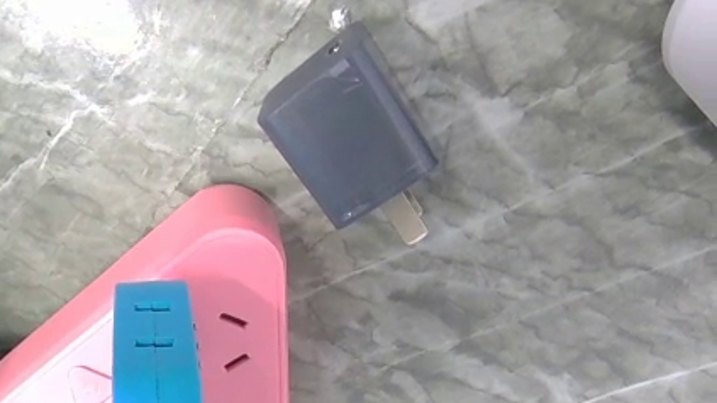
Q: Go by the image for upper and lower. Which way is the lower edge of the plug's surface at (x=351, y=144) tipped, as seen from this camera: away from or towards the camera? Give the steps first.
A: Normal (right, down, forward): x=0.04, y=0.34, z=-0.94
Result: Away from the camera
